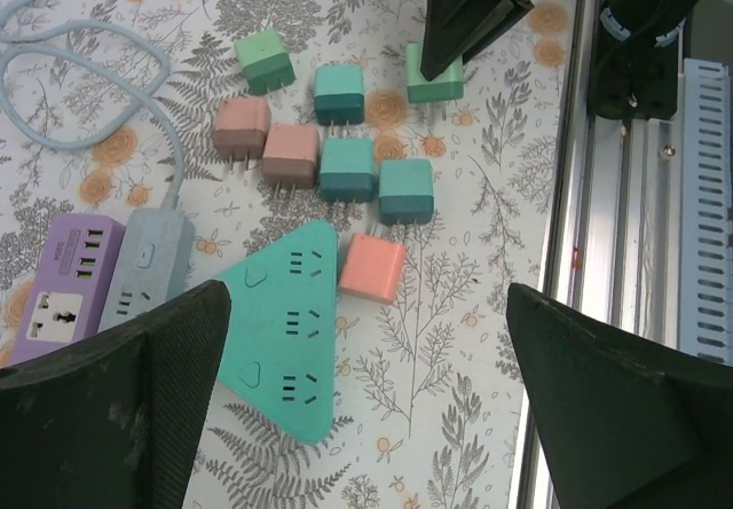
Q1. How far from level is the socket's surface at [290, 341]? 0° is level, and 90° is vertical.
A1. 10°

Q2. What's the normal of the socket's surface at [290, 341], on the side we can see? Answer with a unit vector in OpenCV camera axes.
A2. [0.14, -0.27, -0.95]

